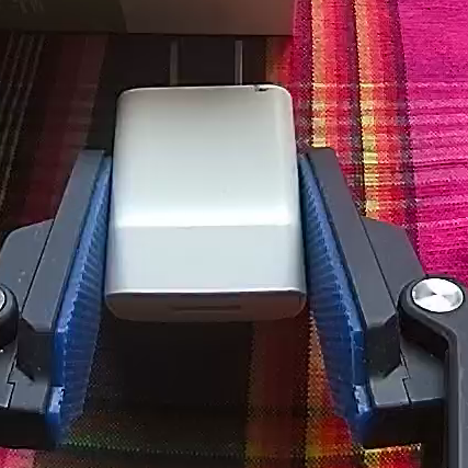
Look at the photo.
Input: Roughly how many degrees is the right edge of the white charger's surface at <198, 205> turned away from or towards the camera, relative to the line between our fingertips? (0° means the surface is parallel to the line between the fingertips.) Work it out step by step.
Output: Normal (right, down, forward): x=0.02, y=-0.32, z=-0.95
Line between the fingertips: x=1.00, y=-0.01, z=0.06
Result: Towards by 2 degrees
